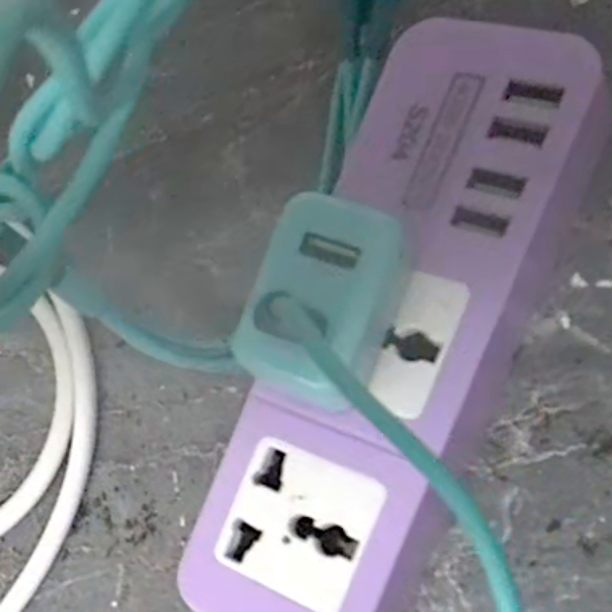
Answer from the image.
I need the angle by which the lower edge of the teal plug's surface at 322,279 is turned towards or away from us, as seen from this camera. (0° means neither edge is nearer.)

towards by 13°

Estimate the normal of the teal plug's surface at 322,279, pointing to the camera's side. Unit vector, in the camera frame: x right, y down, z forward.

x=-0.11, y=-0.21, z=-0.97

